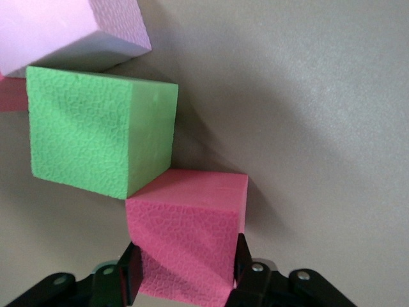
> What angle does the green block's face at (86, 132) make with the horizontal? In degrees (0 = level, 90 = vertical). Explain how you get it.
Normal (right, down, forward): (-0.20, 0.22, -0.95)
Up: (-0.22, 0.24, -0.94)
Result: 2 degrees
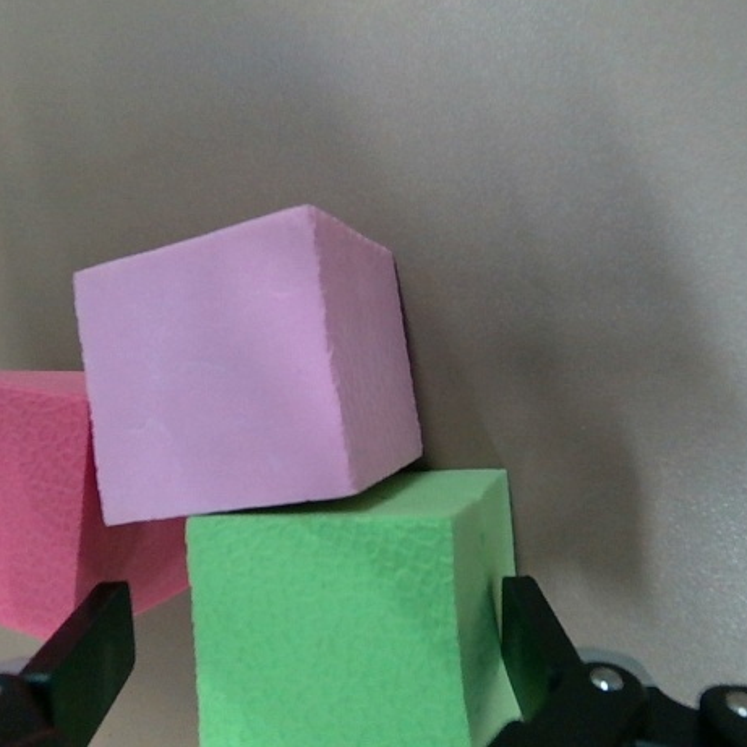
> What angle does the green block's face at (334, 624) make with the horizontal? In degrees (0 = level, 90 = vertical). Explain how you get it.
Normal (right, down, forward): (-0.30, 0.00, -0.96)
Up: (-0.33, -0.01, -0.95)
Result: 2 degrees
